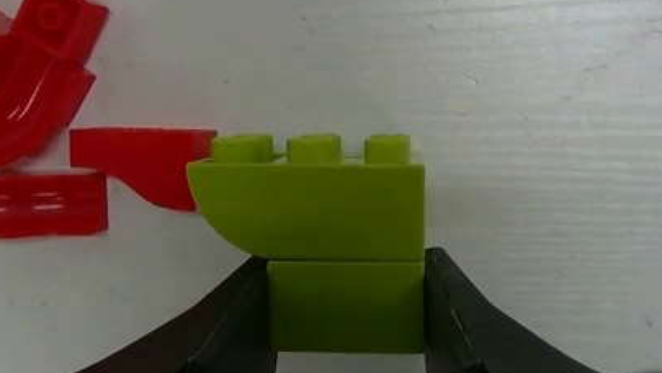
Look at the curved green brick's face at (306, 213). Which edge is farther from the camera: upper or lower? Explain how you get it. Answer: Normal (right, down, forward): (-0.15, 0.25, -0.96)
Result: the lower edge
